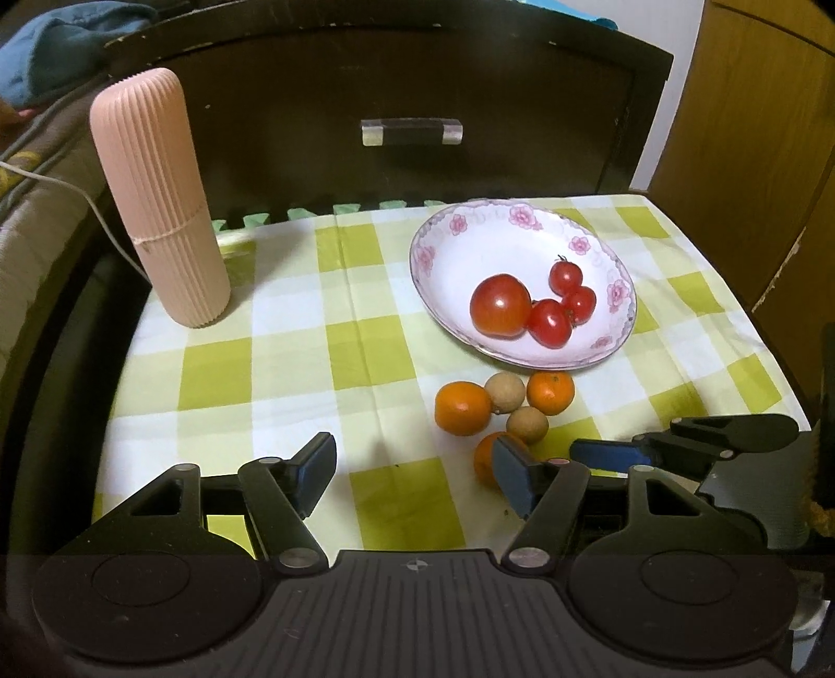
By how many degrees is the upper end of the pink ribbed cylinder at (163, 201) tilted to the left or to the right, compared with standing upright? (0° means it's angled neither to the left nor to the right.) To the right by 3 degrees
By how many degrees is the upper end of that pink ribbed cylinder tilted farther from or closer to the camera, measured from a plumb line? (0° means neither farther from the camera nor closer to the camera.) 0 degrees
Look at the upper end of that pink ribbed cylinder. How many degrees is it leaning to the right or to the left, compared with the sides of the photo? To the left by 16 degrees
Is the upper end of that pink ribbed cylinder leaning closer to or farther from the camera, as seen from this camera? Closer to the camera
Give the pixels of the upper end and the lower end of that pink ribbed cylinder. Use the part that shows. (136, 74) and (206, 325)
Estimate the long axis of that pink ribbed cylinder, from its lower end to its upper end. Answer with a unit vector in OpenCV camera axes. x=0.12, y=-0.63, z=-0.77
